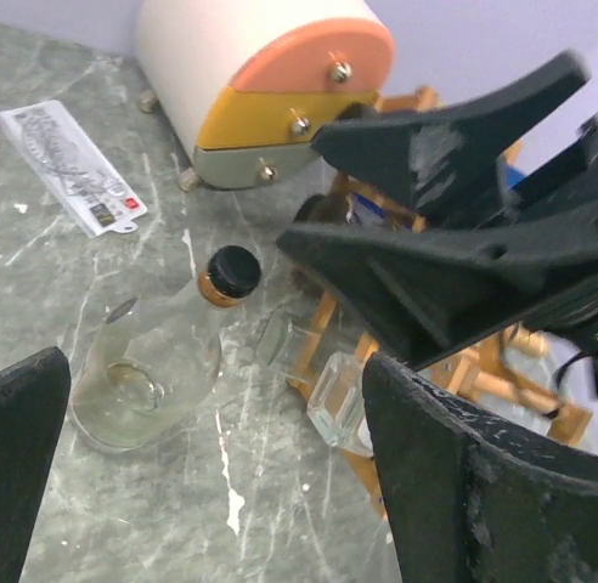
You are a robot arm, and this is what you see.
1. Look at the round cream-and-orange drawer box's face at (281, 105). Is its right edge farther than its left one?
yes
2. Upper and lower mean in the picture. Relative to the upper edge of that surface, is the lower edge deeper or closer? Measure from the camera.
deeper
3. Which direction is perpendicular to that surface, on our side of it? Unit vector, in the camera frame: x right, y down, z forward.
[0.47, 0.85, -0.26]
